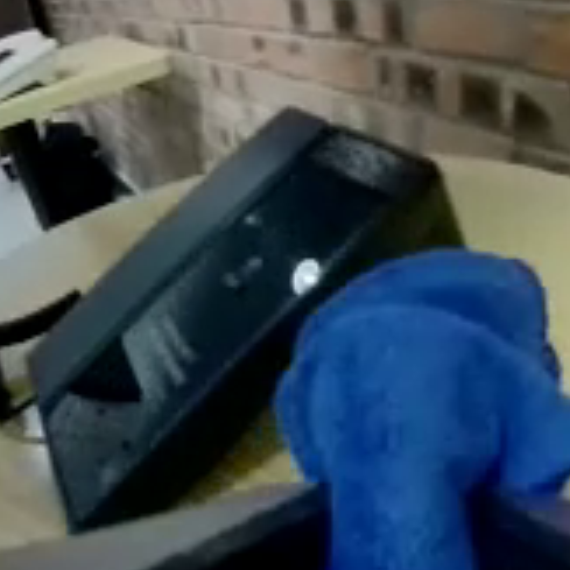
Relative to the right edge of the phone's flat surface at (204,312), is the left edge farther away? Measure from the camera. Yes
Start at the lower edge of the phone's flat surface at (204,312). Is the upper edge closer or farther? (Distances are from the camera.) Farther
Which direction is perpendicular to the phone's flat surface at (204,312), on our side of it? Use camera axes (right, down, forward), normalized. x=-0.52, y=-0.54, z=-0.66
